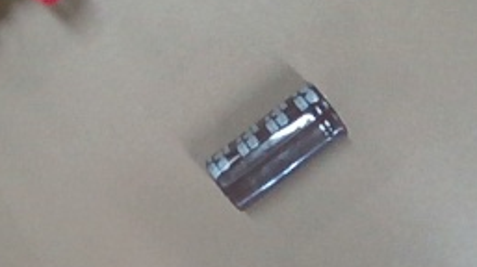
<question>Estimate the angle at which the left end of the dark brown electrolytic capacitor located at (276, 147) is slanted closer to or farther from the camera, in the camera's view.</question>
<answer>Farther by 2°</answer>
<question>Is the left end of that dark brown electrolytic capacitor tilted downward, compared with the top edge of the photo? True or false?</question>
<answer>True</answer>
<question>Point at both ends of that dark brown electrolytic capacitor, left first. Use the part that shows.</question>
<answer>(222, 189) and (331, 105)</answer>
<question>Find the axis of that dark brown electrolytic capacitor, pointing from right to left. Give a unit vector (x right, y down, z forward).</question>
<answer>x=-0.79, y=0.61, z=0.06</answer>
